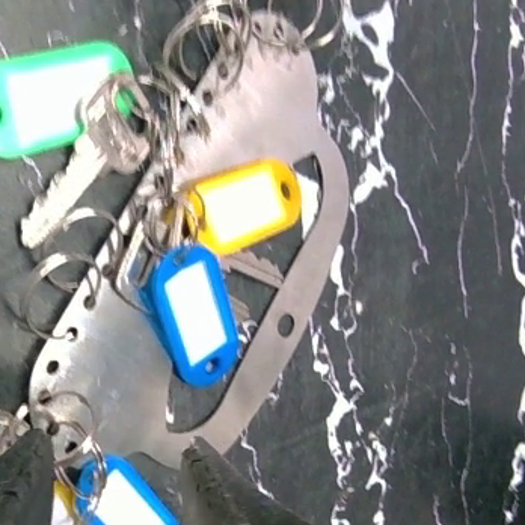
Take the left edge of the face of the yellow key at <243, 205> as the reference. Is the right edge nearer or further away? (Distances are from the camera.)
Further away.

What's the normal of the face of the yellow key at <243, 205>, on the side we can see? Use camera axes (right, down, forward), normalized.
x=0.69, y=-0.12, z=-0.71

